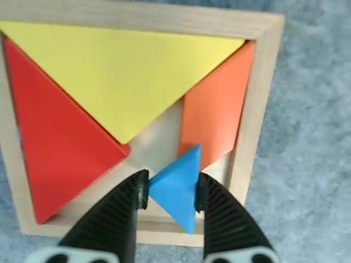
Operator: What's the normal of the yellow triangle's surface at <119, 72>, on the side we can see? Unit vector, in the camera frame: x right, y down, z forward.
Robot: (-0.06, 0.36, -0.93)
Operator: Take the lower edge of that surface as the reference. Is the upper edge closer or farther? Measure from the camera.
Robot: closer
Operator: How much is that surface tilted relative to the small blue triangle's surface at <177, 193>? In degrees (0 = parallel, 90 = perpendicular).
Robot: 5°
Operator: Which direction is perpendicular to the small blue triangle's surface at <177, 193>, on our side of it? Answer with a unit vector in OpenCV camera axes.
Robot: (-0.10, 0.30, -0.95)
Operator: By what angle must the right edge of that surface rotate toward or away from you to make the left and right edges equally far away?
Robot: turn it 6° away from me
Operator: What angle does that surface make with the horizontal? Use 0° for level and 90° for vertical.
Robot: 5°
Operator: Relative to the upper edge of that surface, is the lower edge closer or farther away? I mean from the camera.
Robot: farther away
